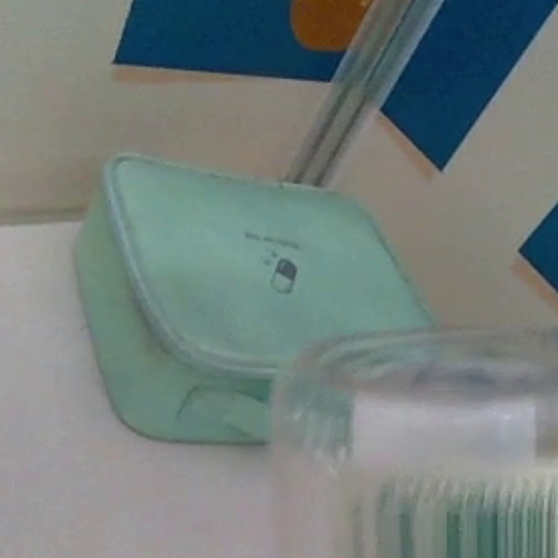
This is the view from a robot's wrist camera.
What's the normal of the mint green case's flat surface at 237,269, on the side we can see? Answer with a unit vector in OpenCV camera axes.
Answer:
[0.43, -0.70, -0.57]
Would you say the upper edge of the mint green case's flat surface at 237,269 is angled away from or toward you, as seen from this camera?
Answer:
away
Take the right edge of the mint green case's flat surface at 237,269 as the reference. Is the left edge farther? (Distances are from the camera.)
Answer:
no
